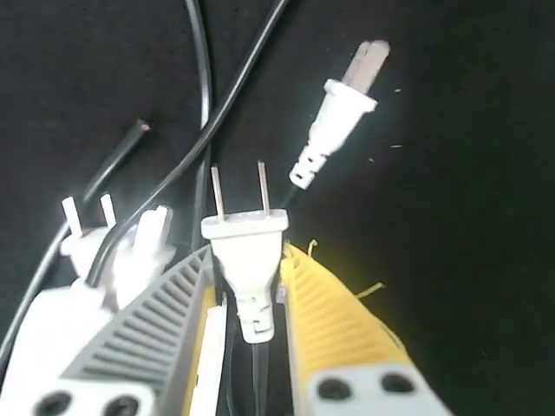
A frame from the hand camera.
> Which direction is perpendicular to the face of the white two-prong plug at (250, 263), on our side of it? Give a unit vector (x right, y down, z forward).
x=0.09, y=0.38, z=-0.92
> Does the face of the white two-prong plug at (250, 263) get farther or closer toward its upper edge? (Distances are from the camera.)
Closer
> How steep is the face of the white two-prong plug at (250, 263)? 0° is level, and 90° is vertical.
11 degrees
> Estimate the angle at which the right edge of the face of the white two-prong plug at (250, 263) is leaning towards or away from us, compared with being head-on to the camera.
Away from us by 2 degrees
